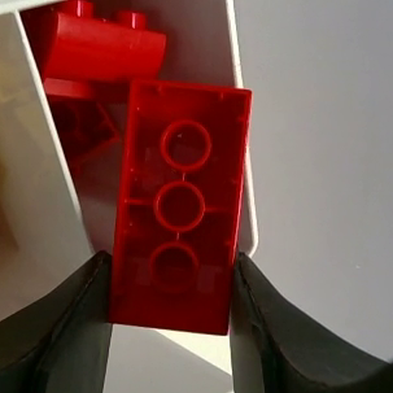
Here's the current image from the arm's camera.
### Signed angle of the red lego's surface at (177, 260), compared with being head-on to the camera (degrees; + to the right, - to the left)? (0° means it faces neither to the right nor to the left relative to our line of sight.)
-2

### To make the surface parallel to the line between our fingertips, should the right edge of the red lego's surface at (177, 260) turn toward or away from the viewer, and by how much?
0°.

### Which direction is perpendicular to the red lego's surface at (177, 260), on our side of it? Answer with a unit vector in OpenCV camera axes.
(0.00, -0.07, -1.00)

